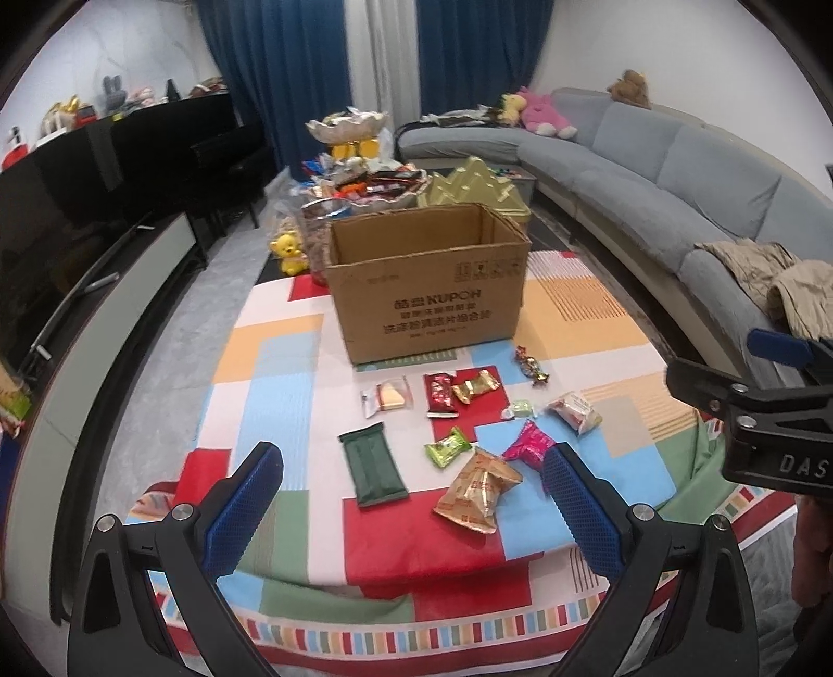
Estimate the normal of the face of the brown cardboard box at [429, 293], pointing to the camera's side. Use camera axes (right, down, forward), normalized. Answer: [0.19, 0.68, -0.71]
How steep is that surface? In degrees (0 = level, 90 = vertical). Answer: 90 degrees.
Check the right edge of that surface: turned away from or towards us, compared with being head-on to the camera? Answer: Away from us.
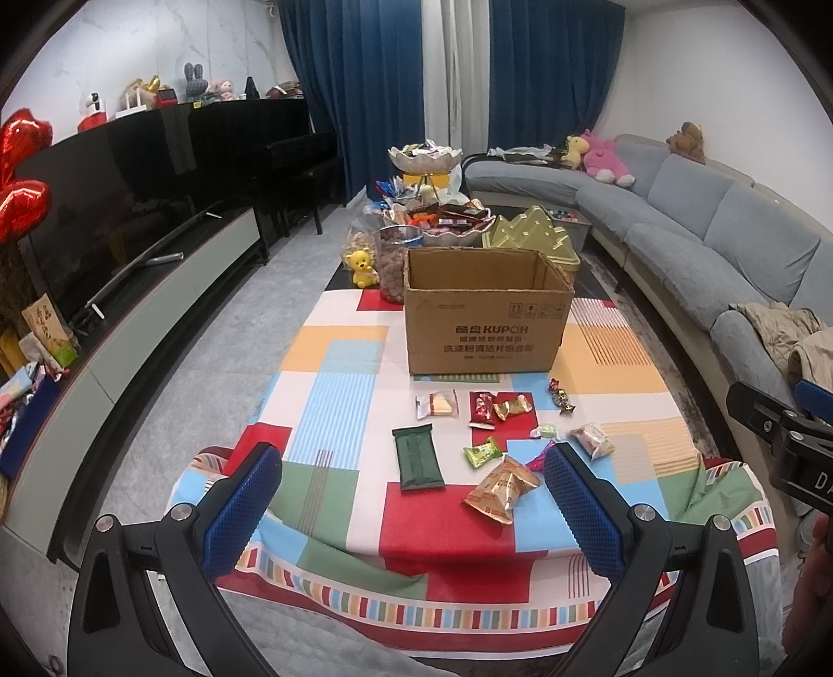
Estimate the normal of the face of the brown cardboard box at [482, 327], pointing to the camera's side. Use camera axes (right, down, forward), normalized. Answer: [0.00, 0.64, -0.77]
